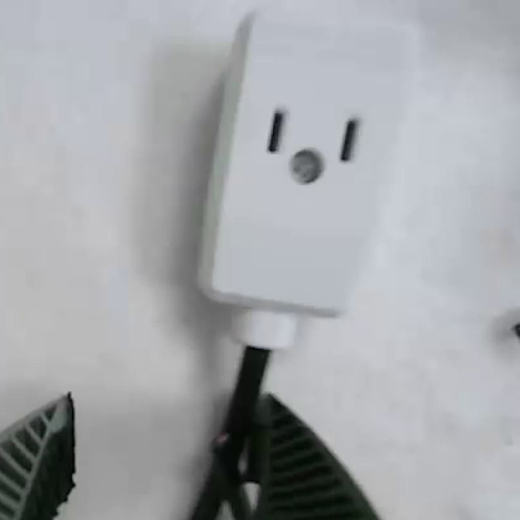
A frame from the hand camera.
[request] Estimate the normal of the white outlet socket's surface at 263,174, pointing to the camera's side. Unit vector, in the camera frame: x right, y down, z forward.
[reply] (0.10, 0.08, -0.99)
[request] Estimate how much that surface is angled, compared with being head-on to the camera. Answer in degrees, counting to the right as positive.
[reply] 6
